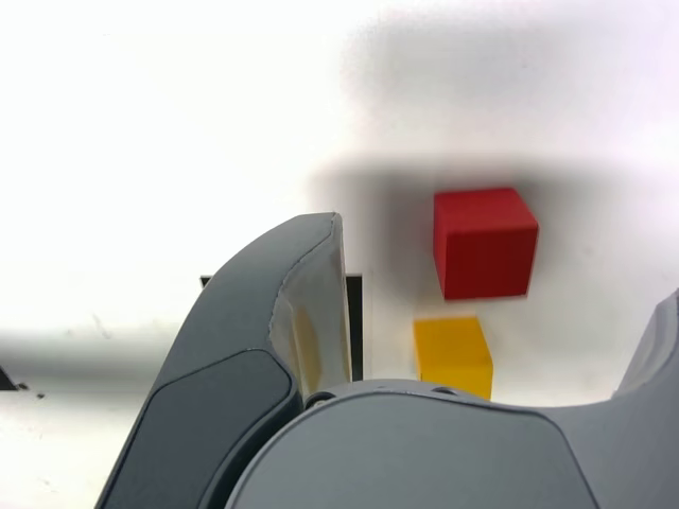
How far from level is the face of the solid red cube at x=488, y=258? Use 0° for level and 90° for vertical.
1°.
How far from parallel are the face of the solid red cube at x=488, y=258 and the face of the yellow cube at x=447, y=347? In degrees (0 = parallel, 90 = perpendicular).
80°.
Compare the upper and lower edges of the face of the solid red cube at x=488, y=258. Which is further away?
Lower.
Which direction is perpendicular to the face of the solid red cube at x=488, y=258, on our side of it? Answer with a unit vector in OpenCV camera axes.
x=-0.04, y=0.54, z=-0.84
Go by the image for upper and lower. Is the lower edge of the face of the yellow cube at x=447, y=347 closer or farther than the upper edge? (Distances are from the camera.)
Closer.
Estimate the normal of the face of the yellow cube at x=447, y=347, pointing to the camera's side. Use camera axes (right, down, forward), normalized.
x=-0.14, y=-0.73, z=-0.67
